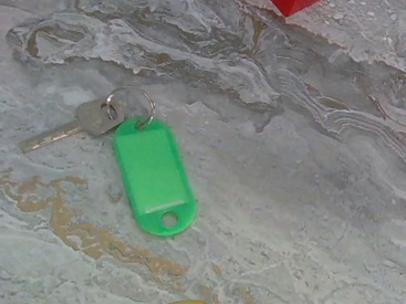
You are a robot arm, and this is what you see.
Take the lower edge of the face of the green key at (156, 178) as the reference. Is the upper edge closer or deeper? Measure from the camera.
Deeper
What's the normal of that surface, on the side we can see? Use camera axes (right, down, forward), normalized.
(0.19, -0.33, -0.92)
